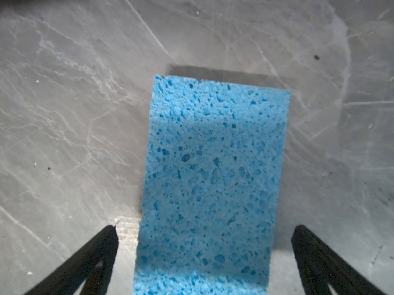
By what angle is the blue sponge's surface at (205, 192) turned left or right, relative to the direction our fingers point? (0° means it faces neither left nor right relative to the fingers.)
2° left
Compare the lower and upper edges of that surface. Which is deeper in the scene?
lower
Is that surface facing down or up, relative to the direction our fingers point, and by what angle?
26° up
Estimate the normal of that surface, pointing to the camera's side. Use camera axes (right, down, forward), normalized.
[-0.08, 0.07, -0.99]
